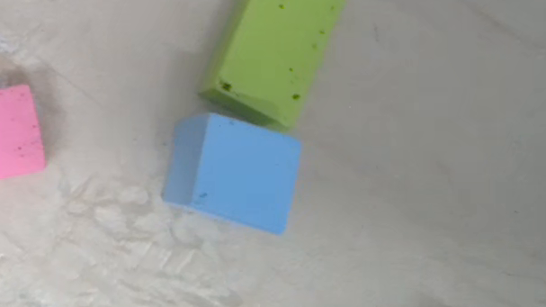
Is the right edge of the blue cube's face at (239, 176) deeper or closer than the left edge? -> Deeper.
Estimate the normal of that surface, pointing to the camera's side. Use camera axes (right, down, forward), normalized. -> x=0.43, y=-0.06, z=-0.90
